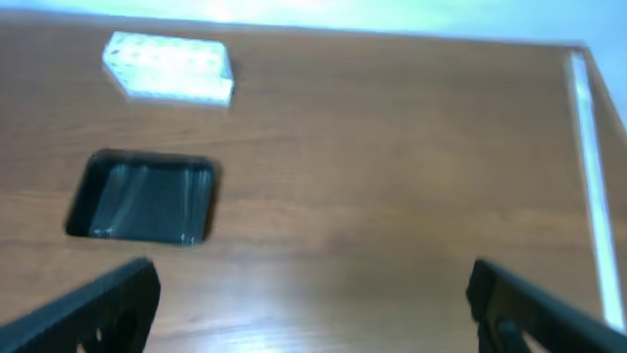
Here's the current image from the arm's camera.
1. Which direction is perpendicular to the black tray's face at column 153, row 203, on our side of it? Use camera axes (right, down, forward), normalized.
(0.06, -0.41, -0.91)
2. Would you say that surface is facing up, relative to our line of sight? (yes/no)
Yes.
